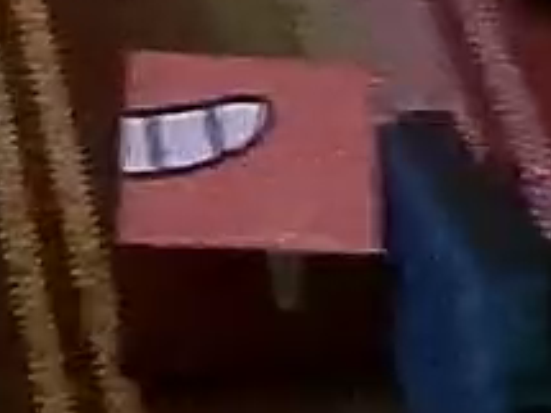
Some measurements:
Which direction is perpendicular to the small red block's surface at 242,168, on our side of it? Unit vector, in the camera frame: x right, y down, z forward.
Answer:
(0.00, -0.60, -0.80)
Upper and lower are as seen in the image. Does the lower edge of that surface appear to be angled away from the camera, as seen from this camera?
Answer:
no
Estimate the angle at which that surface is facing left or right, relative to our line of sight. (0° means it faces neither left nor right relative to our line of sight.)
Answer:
1° left
